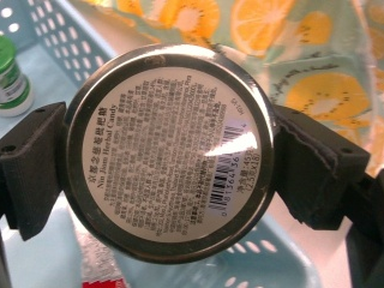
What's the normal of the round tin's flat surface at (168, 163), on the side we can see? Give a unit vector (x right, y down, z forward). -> (0.20, 0.09, -0.98)
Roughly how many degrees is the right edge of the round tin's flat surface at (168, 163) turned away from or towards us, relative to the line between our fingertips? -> Away by 2 degrees
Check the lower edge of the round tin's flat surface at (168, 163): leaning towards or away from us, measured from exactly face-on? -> Away
